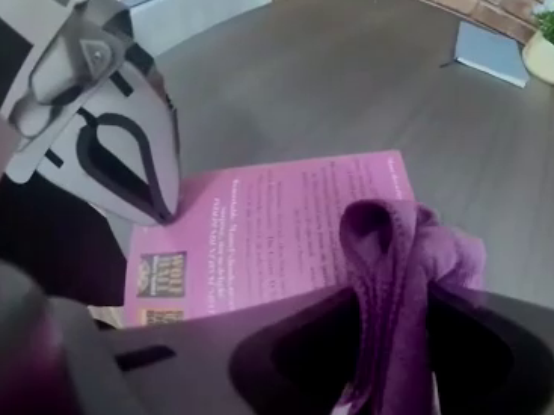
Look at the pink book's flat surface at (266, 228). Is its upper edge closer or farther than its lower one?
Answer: farther
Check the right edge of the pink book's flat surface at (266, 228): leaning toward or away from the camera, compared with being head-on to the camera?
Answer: toward
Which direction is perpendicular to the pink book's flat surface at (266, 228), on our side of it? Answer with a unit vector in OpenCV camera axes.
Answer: (-0.27, -0.40, -0.88)
